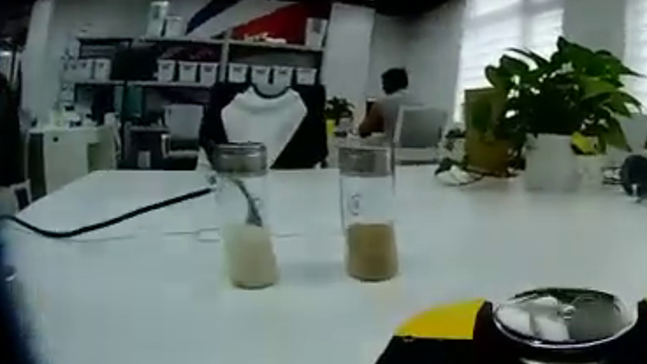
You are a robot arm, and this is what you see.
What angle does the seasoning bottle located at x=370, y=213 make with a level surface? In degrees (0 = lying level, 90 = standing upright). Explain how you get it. Ends: upper x=367, y=145; lower x=378, y=280
Axis, lower to upper (right, down, forward): [-0.05, -0.98, -0.17]
Up: [-0.02, -0.99, -0.16]
Result: 88 degrees.
